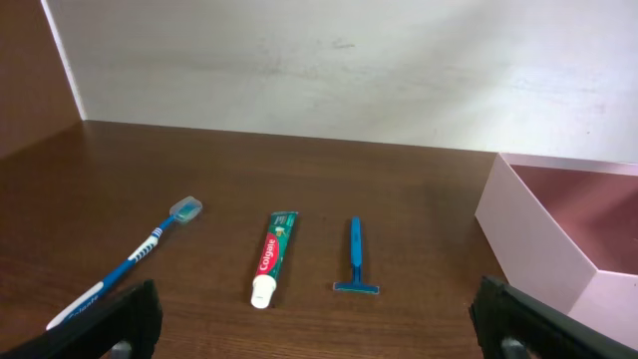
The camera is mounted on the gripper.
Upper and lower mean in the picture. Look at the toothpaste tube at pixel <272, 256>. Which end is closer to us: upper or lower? lower
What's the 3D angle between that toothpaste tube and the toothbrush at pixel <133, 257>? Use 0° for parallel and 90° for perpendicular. 11 degrees
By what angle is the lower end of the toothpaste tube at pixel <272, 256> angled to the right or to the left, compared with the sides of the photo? 16 degrees left
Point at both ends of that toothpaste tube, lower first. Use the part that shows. <257, 307> and <286, 209>
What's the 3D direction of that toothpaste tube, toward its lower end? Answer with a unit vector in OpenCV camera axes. [-0.07, 0.46, -0.89]
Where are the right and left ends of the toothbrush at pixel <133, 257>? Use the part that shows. <196, 198> and <52, 333>
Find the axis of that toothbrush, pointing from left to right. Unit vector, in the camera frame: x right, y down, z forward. [0.25, -0.48, 0.84]
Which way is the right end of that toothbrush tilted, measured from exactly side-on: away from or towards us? away
